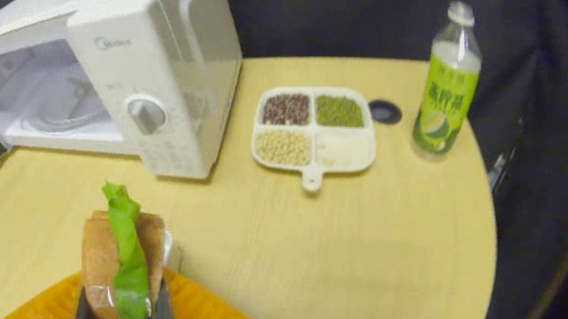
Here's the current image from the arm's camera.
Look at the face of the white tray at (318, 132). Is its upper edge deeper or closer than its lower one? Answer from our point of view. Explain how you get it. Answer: Normal (right, down, forward): (0.00, -0.64, -0.77)
Result: deeper
